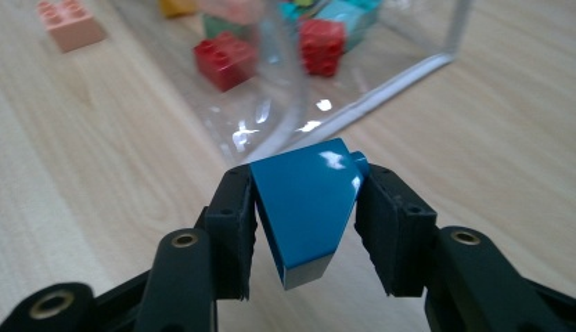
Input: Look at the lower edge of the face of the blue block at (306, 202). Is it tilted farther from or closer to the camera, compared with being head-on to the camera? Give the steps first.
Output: Normal (right, down, forward): [0.02, -0.51, -0.86]
Result: Closer to the camera.
